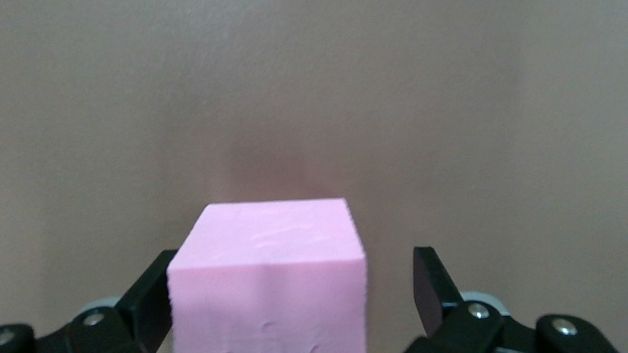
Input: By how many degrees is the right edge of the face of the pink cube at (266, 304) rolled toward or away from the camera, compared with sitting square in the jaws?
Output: 3 deg away.
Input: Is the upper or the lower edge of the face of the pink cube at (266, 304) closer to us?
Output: Upper.
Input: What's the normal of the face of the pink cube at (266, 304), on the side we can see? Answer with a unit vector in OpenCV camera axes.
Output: x=0.04, y=0.23, z=-0.97
